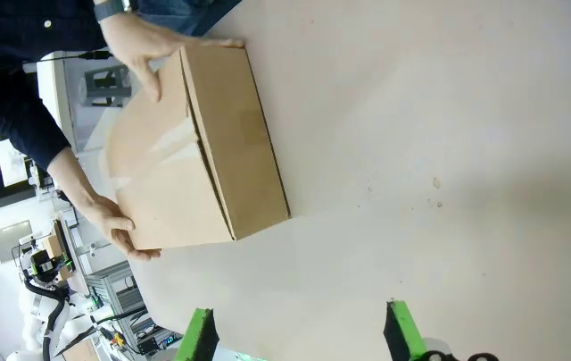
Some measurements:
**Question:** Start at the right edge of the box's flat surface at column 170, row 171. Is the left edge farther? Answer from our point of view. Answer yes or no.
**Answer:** yes

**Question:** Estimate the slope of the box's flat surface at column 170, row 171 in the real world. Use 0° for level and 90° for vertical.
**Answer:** 1°

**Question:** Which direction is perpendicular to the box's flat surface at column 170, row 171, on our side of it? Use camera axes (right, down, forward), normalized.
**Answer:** [-0.64, 0.22, -0.74]

